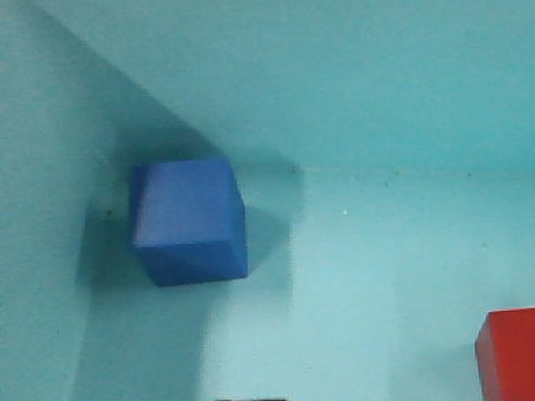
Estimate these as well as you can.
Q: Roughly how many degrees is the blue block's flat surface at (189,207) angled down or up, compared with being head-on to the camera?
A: 30° up
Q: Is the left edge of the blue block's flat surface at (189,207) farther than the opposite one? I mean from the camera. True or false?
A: True
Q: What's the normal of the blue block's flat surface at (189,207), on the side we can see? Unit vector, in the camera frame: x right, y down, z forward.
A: x=-0.11, y=-0.50, z=-0.86
